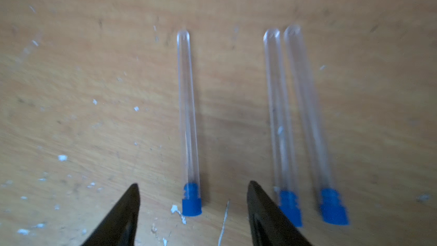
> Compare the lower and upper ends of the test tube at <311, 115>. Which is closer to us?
lower
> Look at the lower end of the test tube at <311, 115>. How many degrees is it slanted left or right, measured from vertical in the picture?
12° right
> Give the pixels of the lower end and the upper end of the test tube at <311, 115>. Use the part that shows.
<333, 224> and <292, 25>
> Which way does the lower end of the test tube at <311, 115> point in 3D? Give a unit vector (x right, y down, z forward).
(0.03, 0.98, -0.18)
